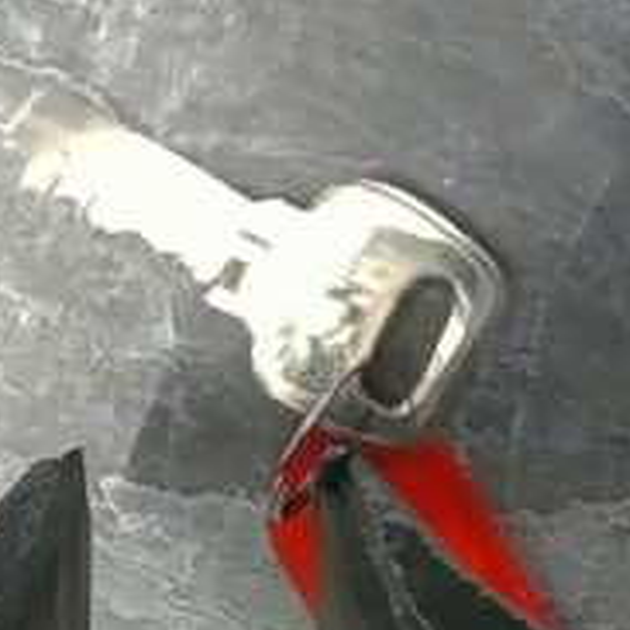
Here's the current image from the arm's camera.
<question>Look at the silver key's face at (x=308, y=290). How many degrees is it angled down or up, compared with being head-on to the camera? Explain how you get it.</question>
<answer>Normal (right, down, forward): [-0.24, 0.23, -0.94]
Result: 13° down</answer>
